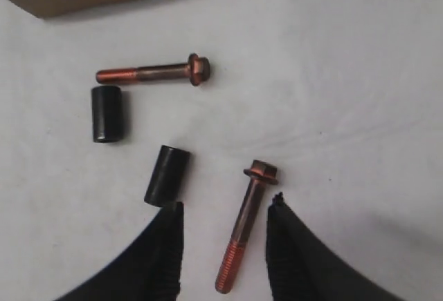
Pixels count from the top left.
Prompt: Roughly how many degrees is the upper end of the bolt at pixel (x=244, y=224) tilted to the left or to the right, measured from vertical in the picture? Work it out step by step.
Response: Ends: upper (x=265, y=163); lower (x=220, y=292)
Result: To the right by 19 deg

